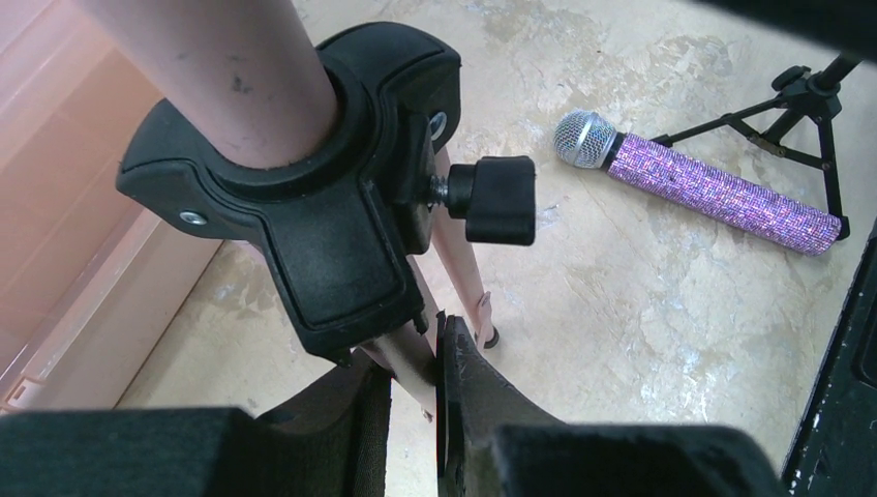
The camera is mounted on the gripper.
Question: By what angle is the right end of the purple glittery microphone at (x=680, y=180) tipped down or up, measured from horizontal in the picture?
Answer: 22 deg down

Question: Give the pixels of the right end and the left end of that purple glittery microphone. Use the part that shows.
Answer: (x=833, y=242) and (x=556, y=129)

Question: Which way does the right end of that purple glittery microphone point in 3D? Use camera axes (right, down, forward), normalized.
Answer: x=0.88, y=0.43, z=-0.21

